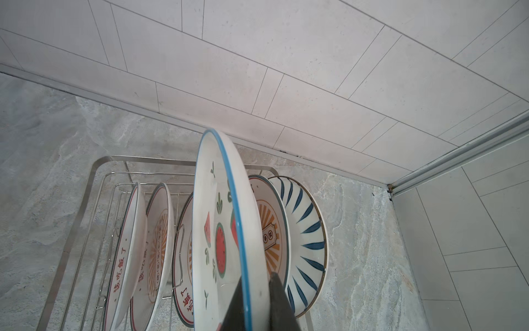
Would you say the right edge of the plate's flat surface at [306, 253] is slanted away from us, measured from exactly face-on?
No
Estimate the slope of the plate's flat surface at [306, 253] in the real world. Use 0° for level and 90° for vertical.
79 degrees
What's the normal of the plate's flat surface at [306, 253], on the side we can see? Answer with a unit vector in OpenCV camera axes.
(-0.85, -0.23, -0.48)
